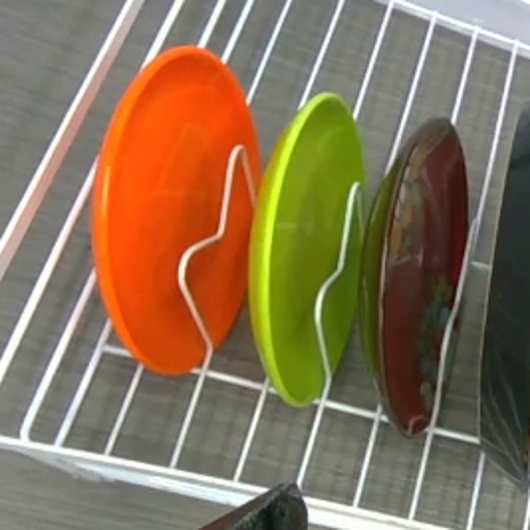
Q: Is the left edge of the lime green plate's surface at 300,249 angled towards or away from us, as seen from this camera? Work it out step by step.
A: Normal (right, down, forward): (0.93, 0.10, -0.36)
Result: towards
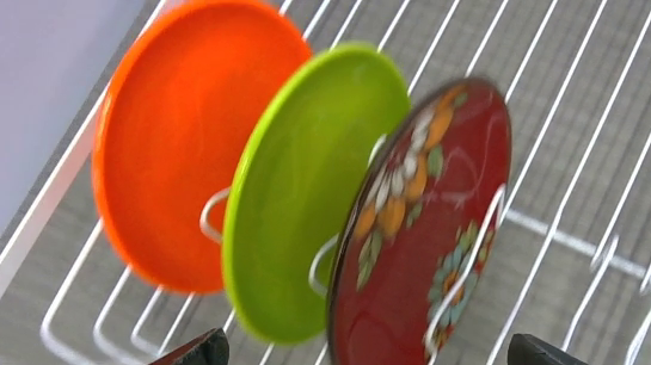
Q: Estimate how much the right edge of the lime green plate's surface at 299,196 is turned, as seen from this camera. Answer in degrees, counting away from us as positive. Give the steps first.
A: Normal (right, down, forward): (0.77, 0.23, -0.59)
Result: 50
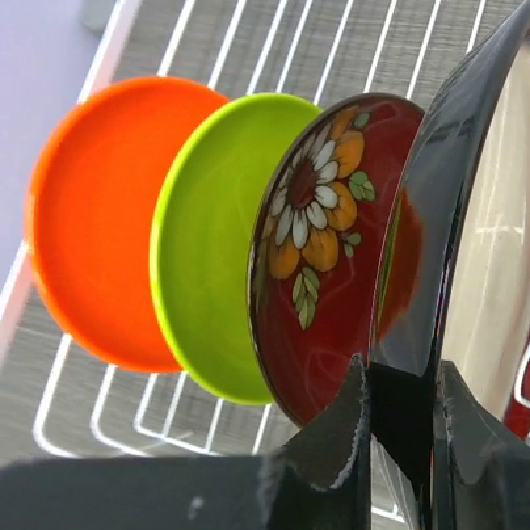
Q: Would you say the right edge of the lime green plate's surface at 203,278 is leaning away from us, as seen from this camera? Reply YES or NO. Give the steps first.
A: Normal (right, down, forward): (0.74, 0.07, -0.67)
Result: YES
